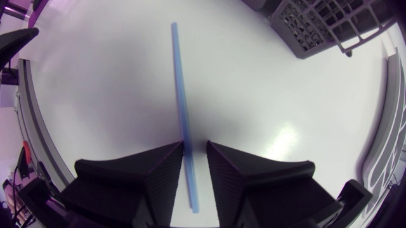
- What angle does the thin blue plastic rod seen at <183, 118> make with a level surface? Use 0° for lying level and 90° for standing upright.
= 1 degree
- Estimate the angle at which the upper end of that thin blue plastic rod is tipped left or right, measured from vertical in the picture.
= 7 degrees left
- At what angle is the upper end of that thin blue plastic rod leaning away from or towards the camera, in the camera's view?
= 7 degrees towards
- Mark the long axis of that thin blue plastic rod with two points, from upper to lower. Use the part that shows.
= <174, 22> and <196, 213>
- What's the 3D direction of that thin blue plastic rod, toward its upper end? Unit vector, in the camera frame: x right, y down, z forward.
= [-0.11, -0.99, -0.06]
